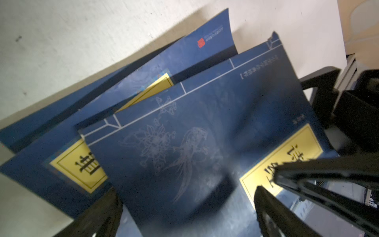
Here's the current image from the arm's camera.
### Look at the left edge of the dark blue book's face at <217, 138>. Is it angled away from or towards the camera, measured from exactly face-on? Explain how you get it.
Normal (right, down, forward): (0.18, 0.01, -0.98)
Result: towards the camera

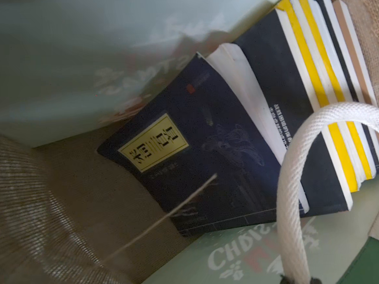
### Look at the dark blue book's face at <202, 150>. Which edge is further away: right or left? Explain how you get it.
Normal (right, down, forward): (-0.66, 0.43, -0.62)
Result: the left edge

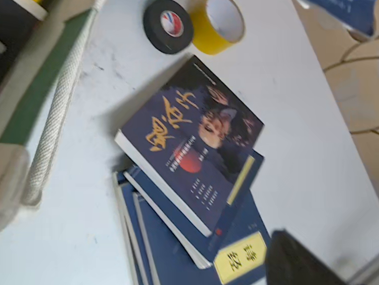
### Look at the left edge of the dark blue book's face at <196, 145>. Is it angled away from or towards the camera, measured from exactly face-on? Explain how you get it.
Normal (right, down, forward): (0.53, -0.44, -0.73)
Result: towards the camera

